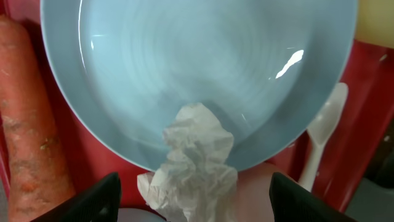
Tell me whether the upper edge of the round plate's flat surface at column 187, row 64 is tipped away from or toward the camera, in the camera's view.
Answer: Toward.
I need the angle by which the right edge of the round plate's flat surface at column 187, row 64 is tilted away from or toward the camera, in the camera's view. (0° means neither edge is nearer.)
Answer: Away by 6°.
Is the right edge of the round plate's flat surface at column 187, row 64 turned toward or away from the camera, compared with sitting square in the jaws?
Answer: Away.
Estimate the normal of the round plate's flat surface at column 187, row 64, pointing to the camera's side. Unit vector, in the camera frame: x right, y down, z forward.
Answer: [0.15, 0.36, -0.92]
